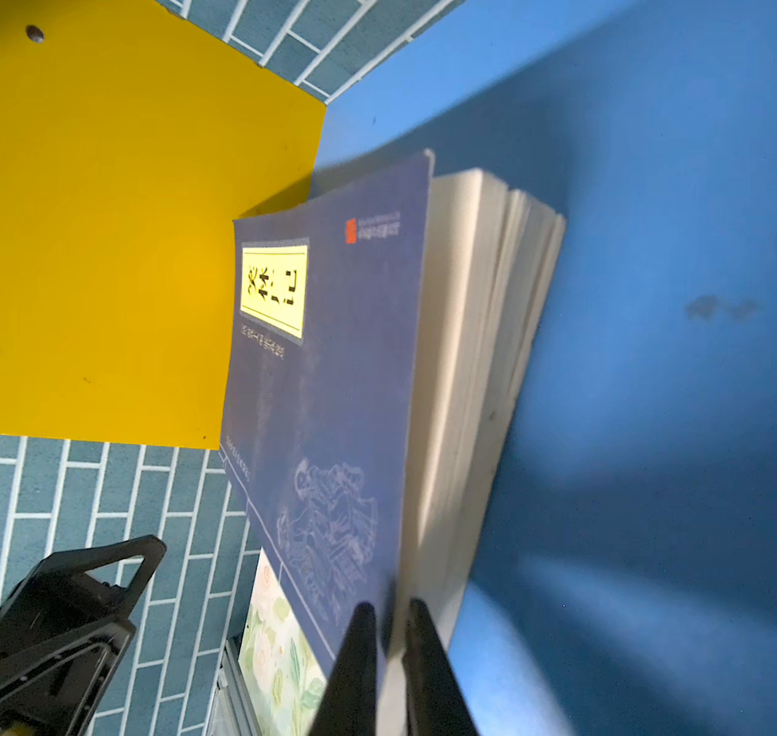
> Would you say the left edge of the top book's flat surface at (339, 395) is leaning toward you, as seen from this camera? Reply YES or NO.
NO
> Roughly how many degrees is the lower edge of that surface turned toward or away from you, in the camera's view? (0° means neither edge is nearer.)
2 degrees toward
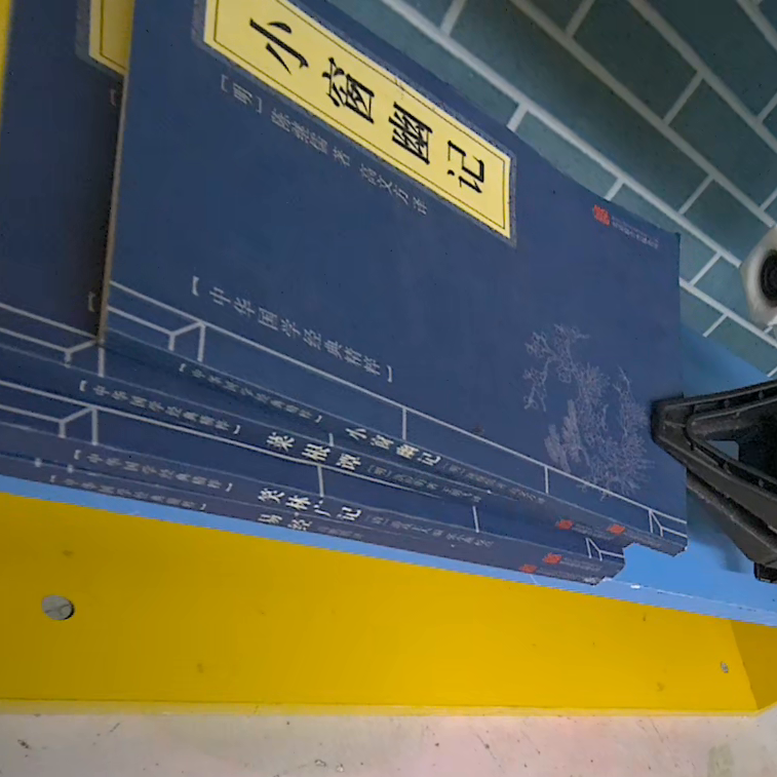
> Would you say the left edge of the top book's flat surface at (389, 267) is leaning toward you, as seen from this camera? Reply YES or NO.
YES
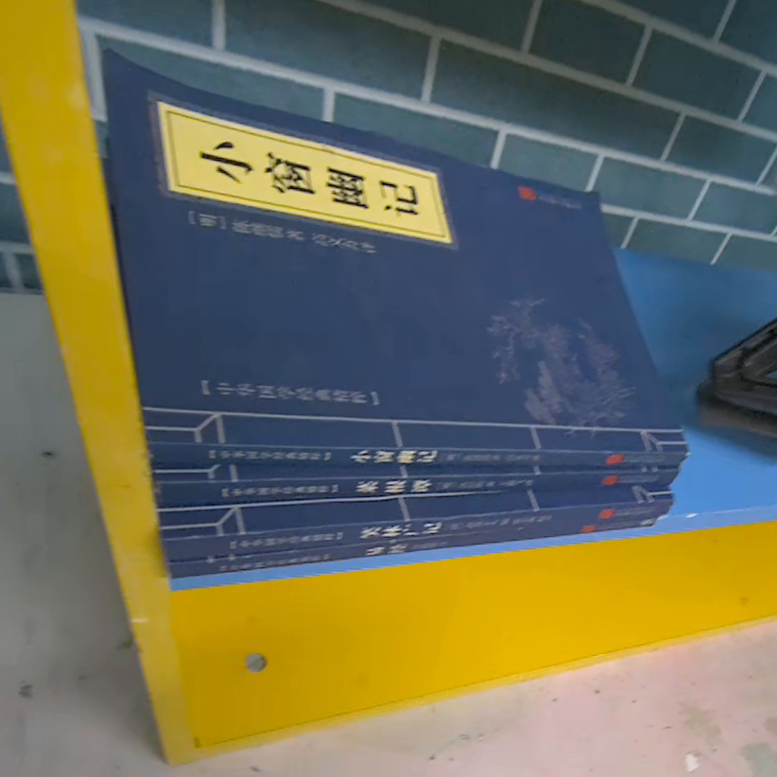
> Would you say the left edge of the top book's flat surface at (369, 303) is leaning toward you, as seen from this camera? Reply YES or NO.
YES
